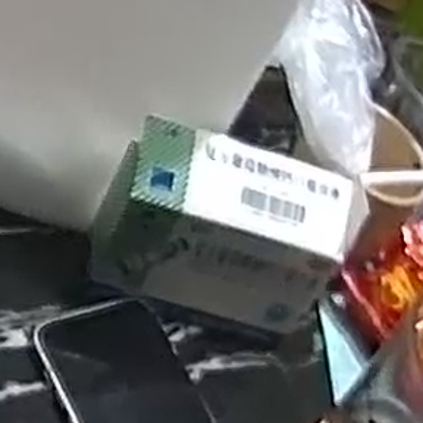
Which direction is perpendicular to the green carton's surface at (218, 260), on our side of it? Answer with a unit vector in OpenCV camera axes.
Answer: [0.06, 0.72, -0.69]
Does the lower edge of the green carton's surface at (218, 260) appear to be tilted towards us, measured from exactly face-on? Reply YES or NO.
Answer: NO
